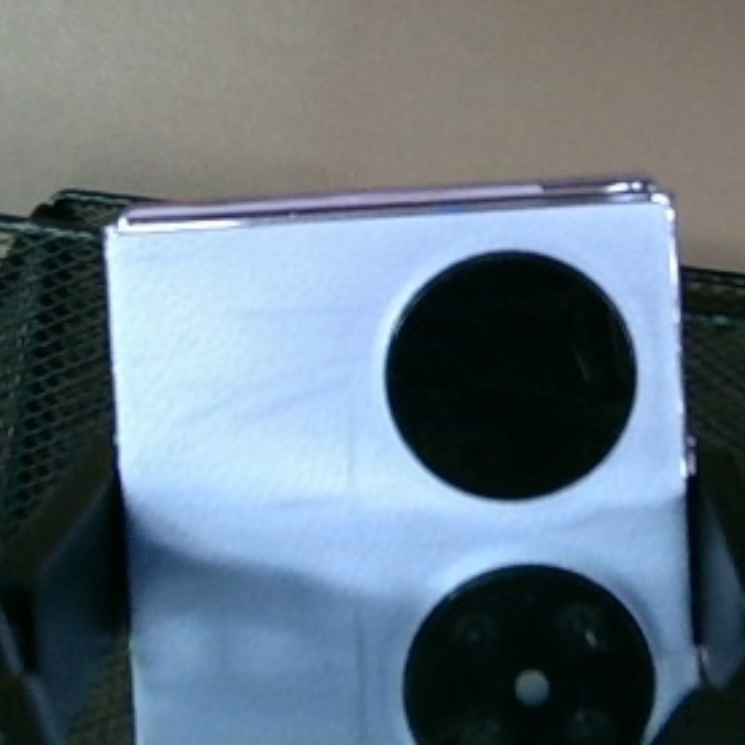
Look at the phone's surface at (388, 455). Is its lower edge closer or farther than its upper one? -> farther
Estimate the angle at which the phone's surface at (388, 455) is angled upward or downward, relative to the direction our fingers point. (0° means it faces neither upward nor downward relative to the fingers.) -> 8 deg upward
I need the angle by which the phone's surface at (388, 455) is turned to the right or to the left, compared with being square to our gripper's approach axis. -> 1 deg to the left
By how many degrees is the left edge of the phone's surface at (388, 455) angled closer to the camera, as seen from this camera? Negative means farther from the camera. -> -7
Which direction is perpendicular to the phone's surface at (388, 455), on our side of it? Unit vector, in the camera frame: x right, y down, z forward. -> x=-0.13, y=0.22, z=-0.97
